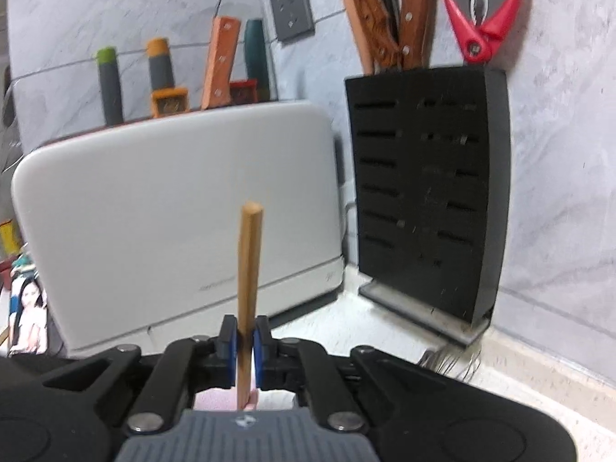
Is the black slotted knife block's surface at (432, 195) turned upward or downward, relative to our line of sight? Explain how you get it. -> Normal (right, down, forward): [-0.80, 0.26, -0.54]
Result: down
